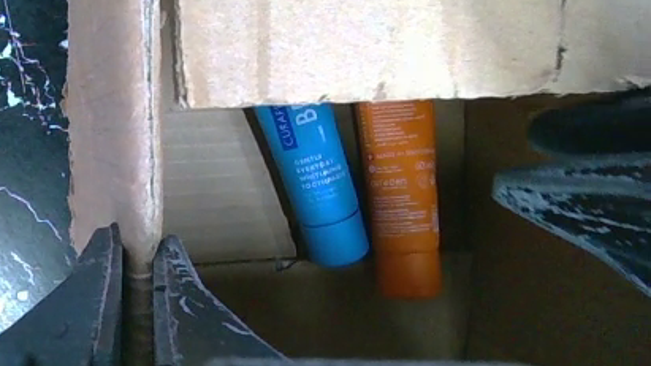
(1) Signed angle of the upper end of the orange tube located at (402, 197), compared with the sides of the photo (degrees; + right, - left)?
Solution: -3
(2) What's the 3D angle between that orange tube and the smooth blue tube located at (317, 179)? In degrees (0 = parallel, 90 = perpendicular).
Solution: 16°
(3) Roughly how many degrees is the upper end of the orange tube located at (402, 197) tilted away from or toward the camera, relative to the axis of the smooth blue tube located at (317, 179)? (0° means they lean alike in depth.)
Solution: away by 9°
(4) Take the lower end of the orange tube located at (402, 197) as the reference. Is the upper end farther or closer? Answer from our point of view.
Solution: closer
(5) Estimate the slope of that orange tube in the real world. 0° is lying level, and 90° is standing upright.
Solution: 0°
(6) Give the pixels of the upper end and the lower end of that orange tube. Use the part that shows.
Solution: (398, 99) and (407, 297)
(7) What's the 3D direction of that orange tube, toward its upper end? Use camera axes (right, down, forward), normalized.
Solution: (-0.05, -0.99, -0.14)
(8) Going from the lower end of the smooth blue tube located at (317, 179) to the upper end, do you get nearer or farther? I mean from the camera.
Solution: nearer
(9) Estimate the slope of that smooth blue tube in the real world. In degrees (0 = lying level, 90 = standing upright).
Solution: 1°
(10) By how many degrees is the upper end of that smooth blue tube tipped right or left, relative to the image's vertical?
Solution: left by 19°
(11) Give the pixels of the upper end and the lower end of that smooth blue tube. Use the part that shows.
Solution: (288, 96) and (346, 264)
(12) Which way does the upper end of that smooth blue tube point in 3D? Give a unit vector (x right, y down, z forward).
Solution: (-0.30, -0.92, -0.26)
